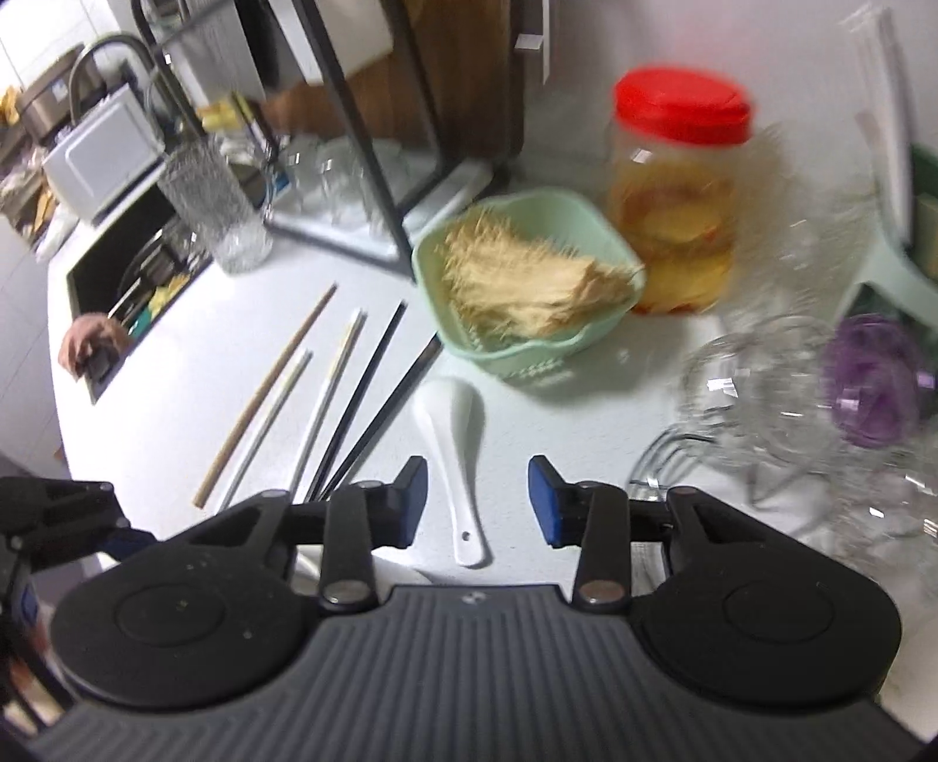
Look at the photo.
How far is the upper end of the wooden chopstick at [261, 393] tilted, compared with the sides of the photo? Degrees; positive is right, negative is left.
32
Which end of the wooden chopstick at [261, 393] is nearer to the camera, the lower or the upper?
the lower end
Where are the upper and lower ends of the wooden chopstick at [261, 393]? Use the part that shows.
[336, 284] and [196, 506]
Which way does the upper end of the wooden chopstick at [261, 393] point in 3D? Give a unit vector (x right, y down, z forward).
[0.40, -0.82, 0.41]
